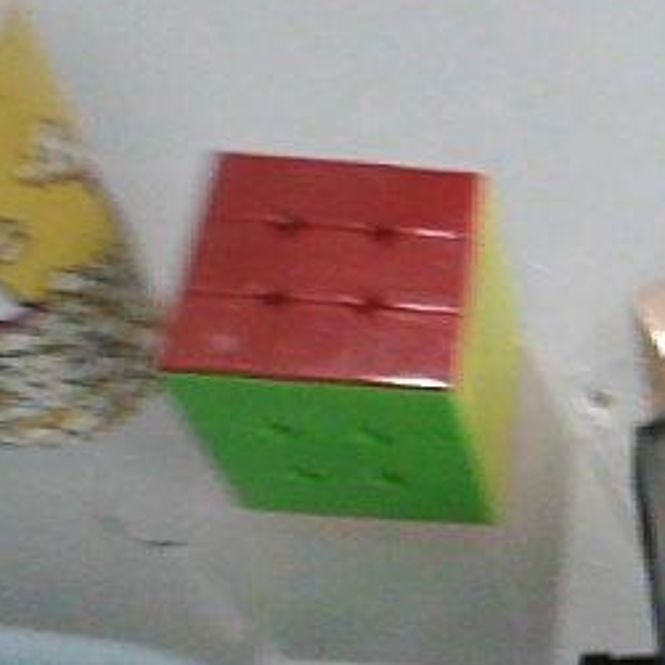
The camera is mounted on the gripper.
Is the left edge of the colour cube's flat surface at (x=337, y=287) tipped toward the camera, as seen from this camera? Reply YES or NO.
NO
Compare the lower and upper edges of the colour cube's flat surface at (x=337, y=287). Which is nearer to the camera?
The lower edge.
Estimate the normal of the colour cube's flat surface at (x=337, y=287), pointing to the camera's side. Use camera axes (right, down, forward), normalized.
(-0.17, -0.56, -0.81)
